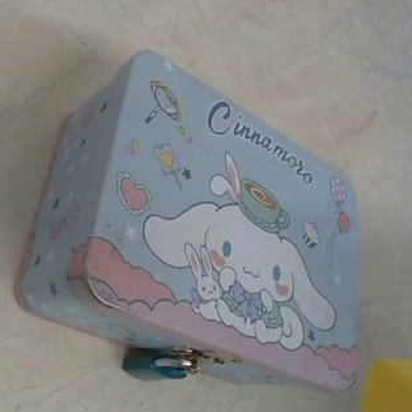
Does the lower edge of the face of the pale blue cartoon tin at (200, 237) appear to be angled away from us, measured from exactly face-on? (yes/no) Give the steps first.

Normal (right, down, forward): (0.68, -0.24, -0.69)
Result: no

